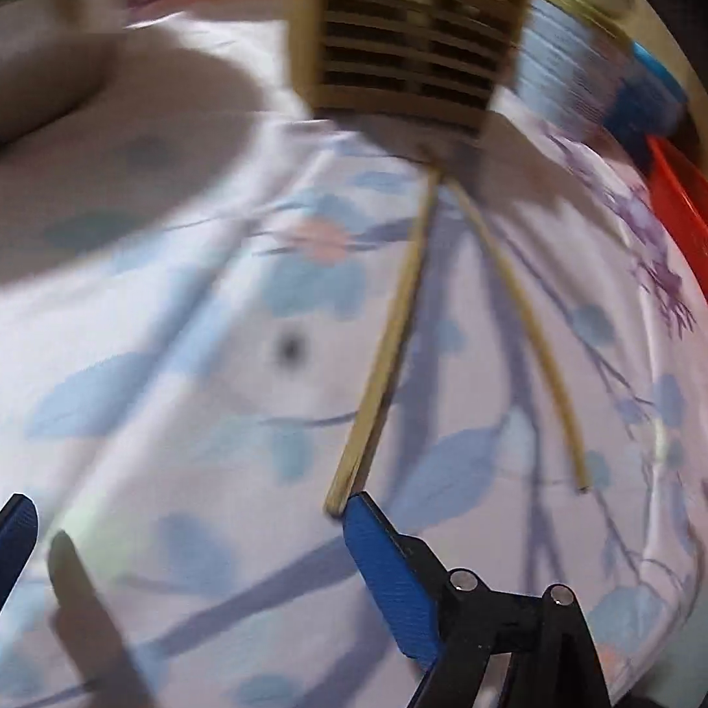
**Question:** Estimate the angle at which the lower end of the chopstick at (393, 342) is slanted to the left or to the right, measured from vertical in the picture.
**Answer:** 16 degrees to the left.

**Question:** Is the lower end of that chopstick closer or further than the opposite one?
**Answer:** Closer.

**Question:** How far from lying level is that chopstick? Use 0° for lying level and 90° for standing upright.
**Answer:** 0 degrees.

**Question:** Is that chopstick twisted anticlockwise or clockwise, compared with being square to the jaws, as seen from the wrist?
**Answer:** Clockwise.

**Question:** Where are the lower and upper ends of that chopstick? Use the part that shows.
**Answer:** (330, 515) and (431, 163)

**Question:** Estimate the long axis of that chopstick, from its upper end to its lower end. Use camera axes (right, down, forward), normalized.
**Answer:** [-0.30, 0.80, -0.52]

